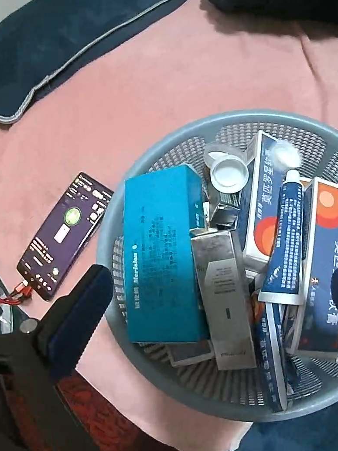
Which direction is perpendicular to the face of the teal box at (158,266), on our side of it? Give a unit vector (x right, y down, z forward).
[-0.43, -0.31, -0.85]

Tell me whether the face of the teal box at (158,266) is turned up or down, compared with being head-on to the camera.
Up.

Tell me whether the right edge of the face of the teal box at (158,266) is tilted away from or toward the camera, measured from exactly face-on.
Toward.

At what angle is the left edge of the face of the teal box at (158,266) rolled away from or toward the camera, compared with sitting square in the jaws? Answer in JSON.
{"direction": "away", "degrees": 15}

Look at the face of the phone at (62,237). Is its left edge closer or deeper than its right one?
Deeper.

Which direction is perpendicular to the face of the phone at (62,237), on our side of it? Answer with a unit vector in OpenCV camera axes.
[-0.17, -0.33, -0.93]

